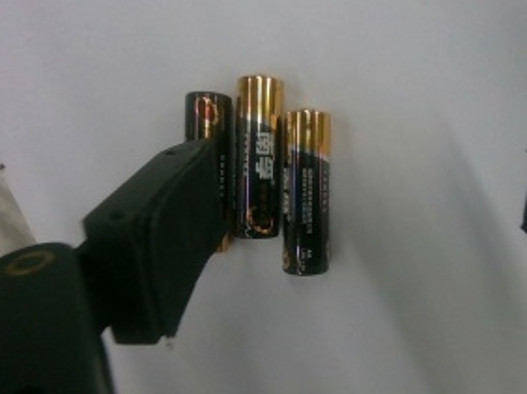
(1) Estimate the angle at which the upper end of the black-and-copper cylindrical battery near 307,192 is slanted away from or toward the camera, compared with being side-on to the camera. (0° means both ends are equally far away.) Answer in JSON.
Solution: {"direction": "toward", "degrees": 3}
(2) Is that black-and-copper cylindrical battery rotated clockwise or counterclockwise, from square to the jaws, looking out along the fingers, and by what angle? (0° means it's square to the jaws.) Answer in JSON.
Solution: {"direction": "none", "degrees": 0}
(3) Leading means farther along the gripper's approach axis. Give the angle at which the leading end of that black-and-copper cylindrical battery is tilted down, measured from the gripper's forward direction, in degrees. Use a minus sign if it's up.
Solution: -72
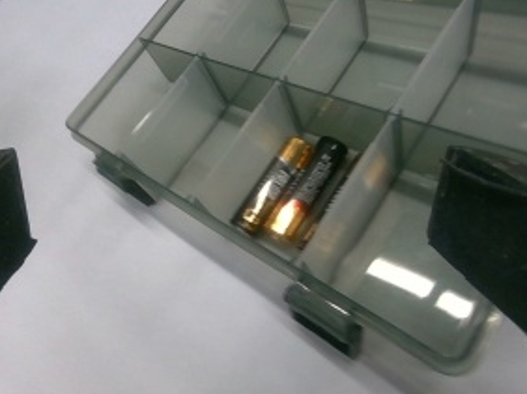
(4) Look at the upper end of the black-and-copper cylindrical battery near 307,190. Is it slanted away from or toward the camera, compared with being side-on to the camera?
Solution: Away.
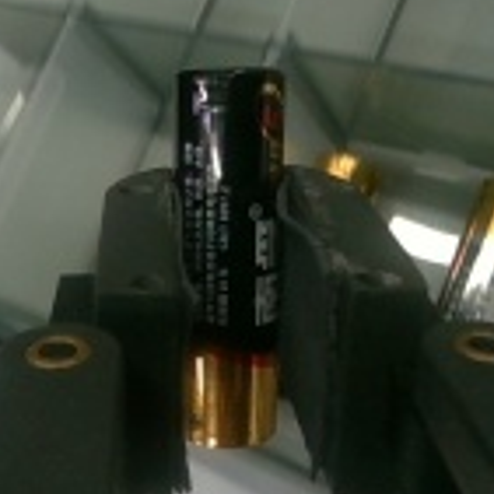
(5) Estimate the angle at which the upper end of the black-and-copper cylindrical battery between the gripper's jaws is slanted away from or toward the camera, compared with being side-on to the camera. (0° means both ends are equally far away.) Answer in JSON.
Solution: {"direction": "toward", "degrees": 20}
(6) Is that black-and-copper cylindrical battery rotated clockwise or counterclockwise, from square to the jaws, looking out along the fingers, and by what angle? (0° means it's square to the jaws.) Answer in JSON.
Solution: {"direction": "counterclockwise", "degrees": 4}
